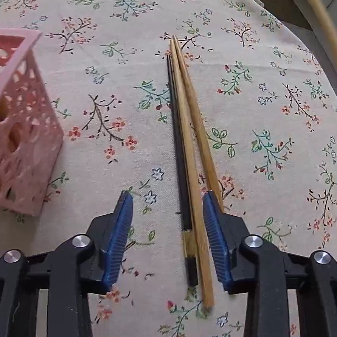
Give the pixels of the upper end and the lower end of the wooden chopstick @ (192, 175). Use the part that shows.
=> (171, 40) and (209, 309)
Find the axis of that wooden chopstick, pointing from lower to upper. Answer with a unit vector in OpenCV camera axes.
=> x=-0.11, y=-0.96, z=0.26
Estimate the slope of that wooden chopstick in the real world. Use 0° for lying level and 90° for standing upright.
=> 0°.
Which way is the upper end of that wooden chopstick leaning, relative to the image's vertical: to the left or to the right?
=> To the left.
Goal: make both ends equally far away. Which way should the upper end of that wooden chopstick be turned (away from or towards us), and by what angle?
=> Turn it 18° towards us.
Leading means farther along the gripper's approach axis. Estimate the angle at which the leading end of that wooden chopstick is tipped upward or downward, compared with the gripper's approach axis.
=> 53° upward.
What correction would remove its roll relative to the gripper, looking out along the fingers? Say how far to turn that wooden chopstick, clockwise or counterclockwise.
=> Turn it 8° clockwise.
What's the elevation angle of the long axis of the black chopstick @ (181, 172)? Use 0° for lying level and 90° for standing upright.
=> 1°.
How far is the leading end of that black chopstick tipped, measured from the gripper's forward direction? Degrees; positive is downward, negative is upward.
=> -52
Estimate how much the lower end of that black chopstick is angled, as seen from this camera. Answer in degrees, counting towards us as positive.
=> 19
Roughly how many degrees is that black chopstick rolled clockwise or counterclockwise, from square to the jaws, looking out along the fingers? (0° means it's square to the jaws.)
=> 7° counterclockwise.
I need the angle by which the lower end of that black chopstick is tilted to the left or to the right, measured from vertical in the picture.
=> 6° to the right.
